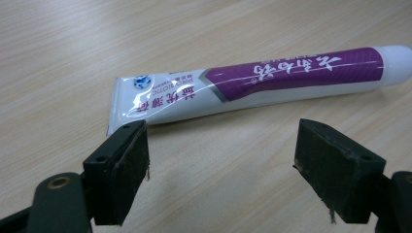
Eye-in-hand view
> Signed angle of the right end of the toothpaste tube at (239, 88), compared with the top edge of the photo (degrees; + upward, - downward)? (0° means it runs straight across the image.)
8
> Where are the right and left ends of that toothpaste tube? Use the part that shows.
(411, 64) and (103, 107)
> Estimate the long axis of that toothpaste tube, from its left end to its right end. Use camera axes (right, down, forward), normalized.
(0.99, -0.13, -0.05)
